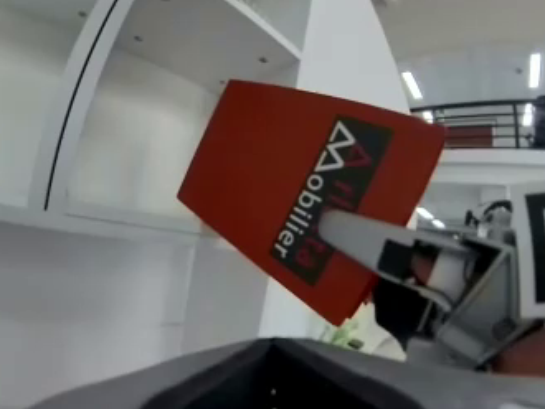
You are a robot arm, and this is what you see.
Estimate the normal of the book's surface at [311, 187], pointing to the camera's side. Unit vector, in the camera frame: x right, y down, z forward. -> [-0.53, -0.12, -0.84]
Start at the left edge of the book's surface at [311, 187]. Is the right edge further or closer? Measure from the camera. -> Closer.
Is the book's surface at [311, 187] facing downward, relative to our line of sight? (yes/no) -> No.
